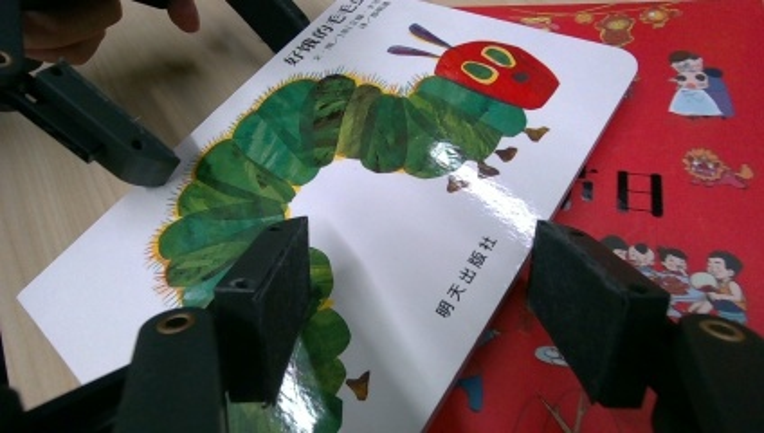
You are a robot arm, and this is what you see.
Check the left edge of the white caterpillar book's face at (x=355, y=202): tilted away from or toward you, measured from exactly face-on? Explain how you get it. Normal (right, down, forward): x=-0.17, y=-0.46, z=-0.87
Result: away
